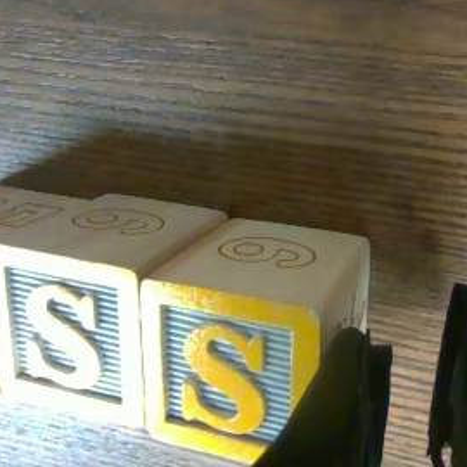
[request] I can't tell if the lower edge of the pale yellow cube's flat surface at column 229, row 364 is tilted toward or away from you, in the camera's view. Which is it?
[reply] Away
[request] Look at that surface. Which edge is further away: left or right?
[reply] Left
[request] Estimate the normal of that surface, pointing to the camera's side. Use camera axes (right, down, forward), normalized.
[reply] [-0.44, 0.32, -0.84]
